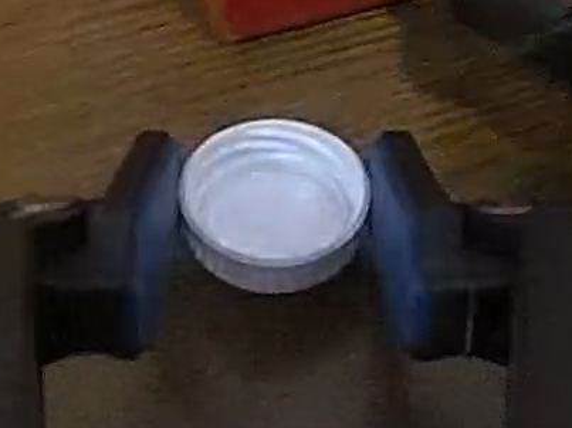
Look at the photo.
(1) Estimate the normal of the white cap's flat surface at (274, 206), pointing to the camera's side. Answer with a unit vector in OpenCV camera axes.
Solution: (0.00, -0.48, -0.88)
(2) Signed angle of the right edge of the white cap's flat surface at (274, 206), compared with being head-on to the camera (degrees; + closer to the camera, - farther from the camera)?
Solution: 1
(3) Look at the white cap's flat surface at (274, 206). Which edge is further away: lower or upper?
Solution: upper
